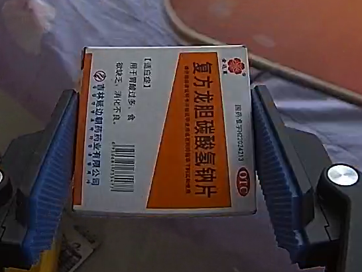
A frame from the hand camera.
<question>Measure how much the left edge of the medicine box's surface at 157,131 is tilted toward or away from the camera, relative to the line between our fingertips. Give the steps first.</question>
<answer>Normal (right, down, forward): x=0.01, y=-0.21, z=-0.98
Line between the fingertips: x=1.00, y=0.00, z=0.05
Result: 2° away</answer>
